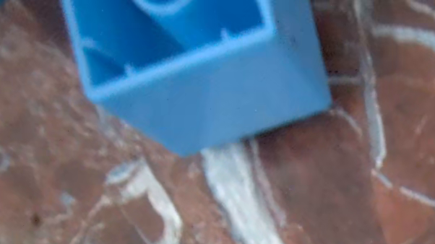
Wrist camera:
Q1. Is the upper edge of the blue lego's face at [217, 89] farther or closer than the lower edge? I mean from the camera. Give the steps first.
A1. Normal (right, down, forward): (0.08, 0.83, -0.55)
Result: Closer.

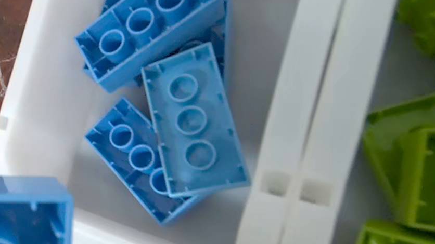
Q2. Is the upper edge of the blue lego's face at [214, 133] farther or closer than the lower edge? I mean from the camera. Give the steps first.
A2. Normal (right, down, forward): (-0.18, -0.25, -0.95)
Result: Farther.

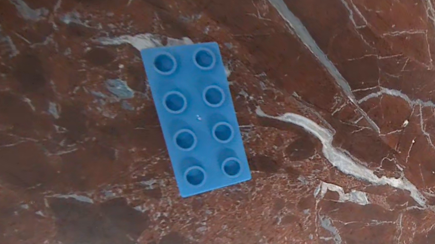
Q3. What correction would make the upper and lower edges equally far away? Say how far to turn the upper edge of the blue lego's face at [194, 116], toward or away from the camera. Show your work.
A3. Normal (right, down, forward): (0.05, -0.07, -1.00)
Result: Turn it toward the camera by 5 degrees.

